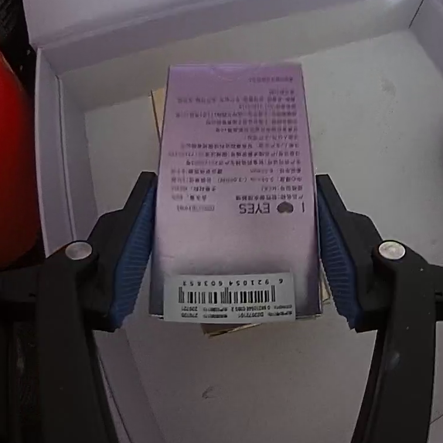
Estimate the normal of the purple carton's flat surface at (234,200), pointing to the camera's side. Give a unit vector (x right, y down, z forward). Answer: (-0.02, -0.22, -0.98)
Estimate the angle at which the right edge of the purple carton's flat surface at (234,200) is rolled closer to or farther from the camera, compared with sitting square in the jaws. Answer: 1° closer to the camera.
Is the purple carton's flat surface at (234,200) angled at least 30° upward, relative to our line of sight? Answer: No.
